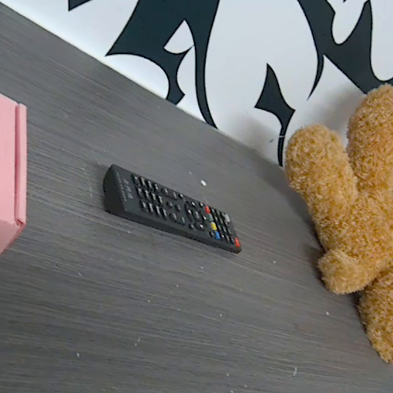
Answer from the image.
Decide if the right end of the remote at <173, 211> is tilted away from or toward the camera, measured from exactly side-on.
Away.

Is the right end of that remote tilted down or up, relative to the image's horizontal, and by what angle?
22° down.

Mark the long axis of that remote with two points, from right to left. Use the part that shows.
<244, 240> and <102, 183>

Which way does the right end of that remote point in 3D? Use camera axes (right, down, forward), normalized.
[0.61, 0.26, 0.75]

